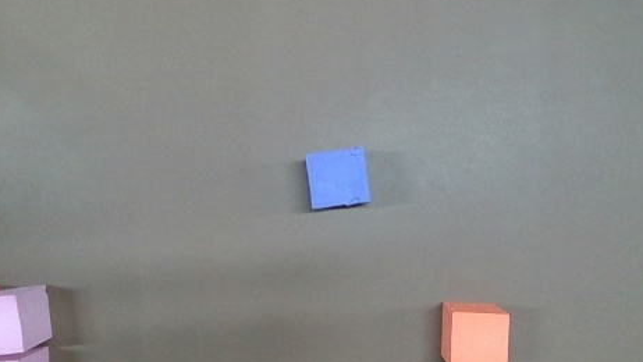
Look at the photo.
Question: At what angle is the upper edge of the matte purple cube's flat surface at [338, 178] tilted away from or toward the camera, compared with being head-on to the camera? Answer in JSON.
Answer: {"direction": "away", "degrees": 2}

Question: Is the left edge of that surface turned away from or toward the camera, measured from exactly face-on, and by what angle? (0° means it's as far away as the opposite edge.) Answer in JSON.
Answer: {"direction": "away", "degrees": 1}

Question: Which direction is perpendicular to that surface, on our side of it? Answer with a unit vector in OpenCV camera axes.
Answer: [-0.05, -0.04, -1.00]

